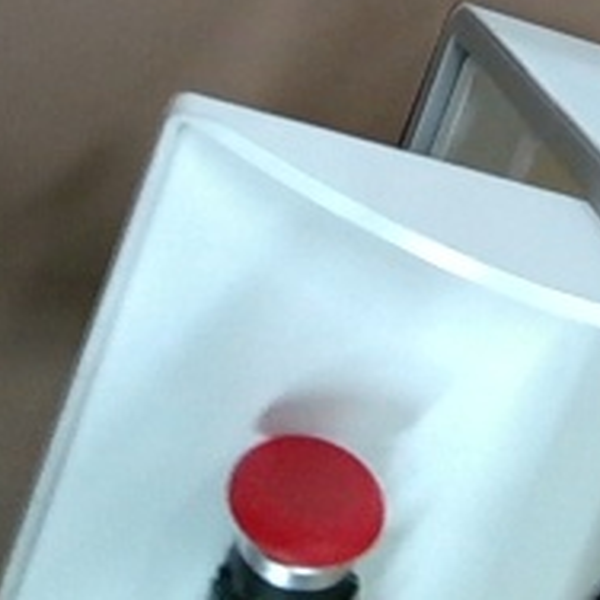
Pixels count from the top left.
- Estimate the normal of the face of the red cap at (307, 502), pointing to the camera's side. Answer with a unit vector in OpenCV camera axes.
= x=0.22, y=-0.53, z=-0.82
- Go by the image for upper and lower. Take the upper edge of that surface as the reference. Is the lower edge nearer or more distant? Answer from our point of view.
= Nearer
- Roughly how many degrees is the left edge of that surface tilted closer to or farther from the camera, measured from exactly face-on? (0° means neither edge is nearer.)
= 14 degrees closer to the camera
